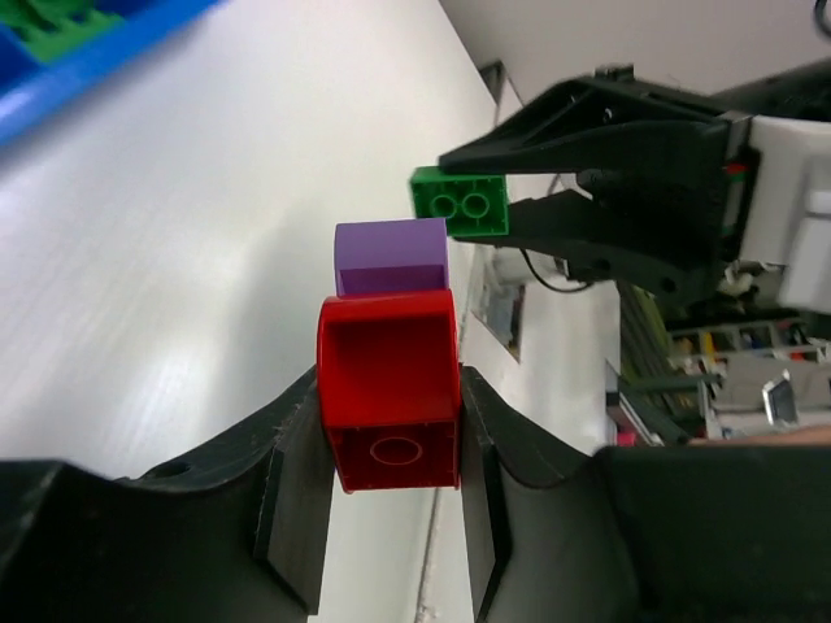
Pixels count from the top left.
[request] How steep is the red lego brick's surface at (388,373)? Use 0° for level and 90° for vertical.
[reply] 55°.
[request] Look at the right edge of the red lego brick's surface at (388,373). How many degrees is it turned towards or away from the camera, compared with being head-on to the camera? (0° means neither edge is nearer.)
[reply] Towards by 3°.
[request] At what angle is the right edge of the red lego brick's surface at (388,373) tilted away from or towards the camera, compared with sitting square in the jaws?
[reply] 0°.
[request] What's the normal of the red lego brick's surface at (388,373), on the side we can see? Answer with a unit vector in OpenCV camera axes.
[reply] x=0.00, y=-0.22, z=-0.98
